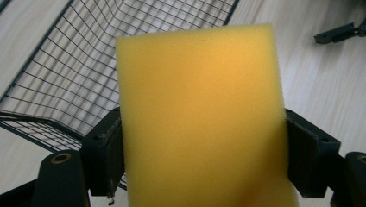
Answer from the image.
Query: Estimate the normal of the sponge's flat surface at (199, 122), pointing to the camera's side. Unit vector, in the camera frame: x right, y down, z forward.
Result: x=0.04, y=-0.02, z=-1.00
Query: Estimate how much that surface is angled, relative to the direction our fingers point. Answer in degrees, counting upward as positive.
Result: 18
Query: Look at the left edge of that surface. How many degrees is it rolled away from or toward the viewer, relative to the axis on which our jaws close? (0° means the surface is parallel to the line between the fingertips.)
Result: Toward the viewer by 2 degrees.
